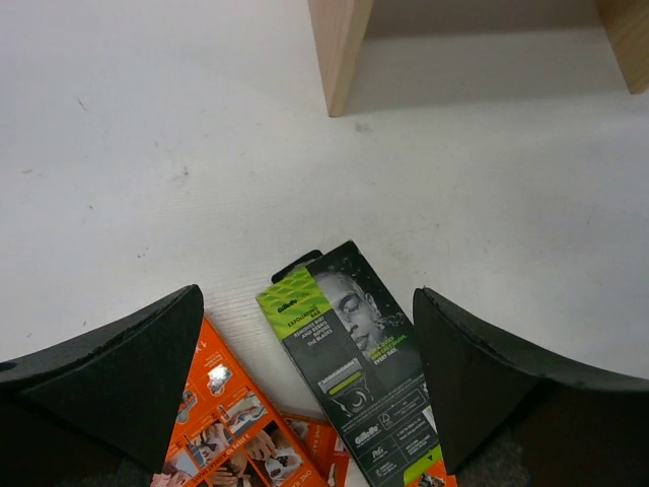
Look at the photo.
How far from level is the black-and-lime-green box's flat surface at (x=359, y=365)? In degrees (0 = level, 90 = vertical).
8°

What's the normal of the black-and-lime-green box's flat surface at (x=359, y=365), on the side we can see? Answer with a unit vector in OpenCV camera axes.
[0.02, -0.38, -0.93]

